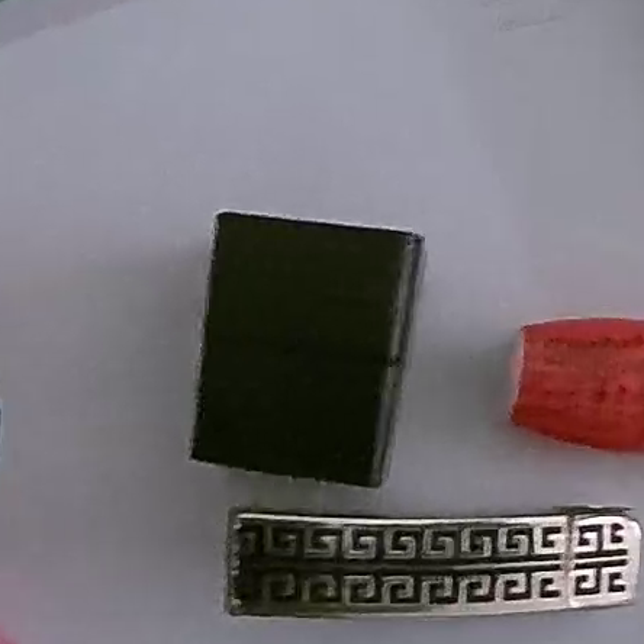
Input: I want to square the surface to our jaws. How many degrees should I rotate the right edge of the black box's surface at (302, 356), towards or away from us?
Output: turn it away from us by 5 deg
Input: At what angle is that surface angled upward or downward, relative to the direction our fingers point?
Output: up by 32 deg
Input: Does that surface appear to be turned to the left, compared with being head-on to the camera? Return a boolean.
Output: true
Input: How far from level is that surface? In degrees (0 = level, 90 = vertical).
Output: 8 deg
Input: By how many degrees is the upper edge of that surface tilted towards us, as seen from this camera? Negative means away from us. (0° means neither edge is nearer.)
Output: 0
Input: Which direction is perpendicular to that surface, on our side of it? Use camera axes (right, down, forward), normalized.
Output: (-0.12, -0.04, -0.99)
